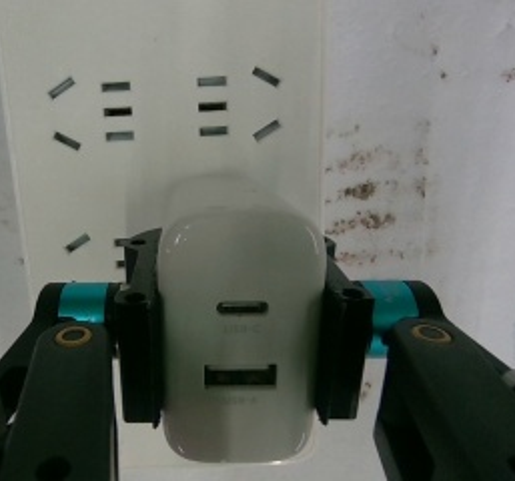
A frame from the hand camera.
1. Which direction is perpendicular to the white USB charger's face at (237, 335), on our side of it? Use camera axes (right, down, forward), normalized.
(0.17, 0.24, -0.96)
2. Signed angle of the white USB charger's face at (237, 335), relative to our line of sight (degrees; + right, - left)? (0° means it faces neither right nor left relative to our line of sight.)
8
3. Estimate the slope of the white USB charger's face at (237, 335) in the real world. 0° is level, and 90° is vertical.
1 deg.
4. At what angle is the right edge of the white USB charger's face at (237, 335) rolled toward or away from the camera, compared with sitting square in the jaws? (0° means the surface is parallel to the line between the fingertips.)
0 deg.
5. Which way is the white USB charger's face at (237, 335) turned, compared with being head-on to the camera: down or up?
Down.
